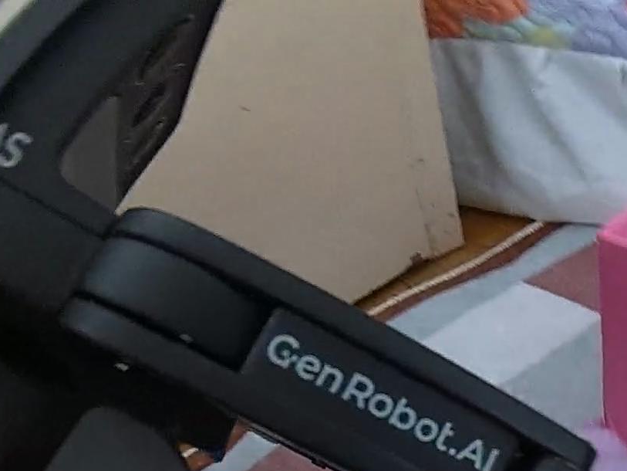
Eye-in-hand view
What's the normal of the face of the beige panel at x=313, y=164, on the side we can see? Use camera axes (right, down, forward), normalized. x=0.46, y=0.16, z=-0.87
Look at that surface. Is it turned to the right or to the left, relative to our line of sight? right
